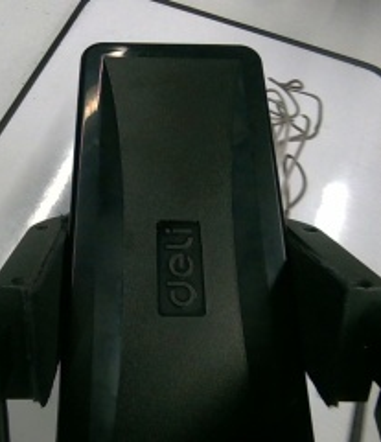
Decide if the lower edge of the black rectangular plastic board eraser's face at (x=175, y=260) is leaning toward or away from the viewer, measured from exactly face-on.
Toward the viewer.
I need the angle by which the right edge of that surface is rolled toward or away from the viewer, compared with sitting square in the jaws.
2° away from the viewer.
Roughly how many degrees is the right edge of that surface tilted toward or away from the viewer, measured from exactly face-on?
8° away from the viewer.
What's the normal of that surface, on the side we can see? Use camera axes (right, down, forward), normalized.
x=0.16, y=-0.34, z=-0.92
